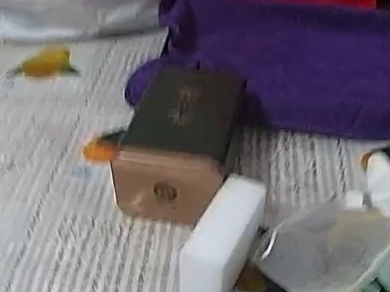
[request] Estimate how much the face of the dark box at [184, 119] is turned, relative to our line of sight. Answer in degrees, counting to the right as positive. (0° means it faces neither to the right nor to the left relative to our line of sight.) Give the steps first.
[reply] Normal (right, down, forward): x=-0.03, y=-0.75, z=-0.66
Result: -4
